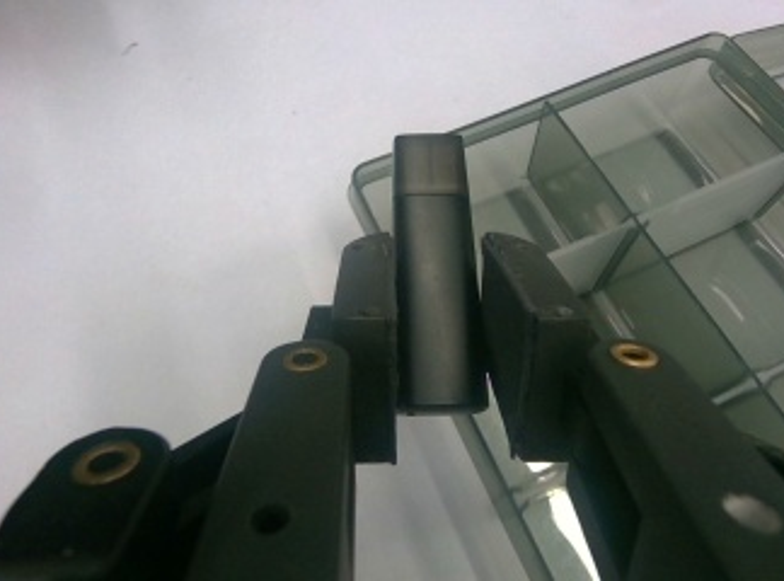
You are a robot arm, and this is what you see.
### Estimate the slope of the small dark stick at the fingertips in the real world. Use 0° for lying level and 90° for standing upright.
3°

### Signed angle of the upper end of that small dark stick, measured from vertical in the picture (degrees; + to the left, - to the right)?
3

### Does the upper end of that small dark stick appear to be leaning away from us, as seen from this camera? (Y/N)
Y

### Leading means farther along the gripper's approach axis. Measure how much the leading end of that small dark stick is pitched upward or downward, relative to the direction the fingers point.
44° upward

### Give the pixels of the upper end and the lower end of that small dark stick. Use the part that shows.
(428, 132) and (442, 413)

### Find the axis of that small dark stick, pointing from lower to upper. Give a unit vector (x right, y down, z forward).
x=-0.01, y=-0.88, z=0.47

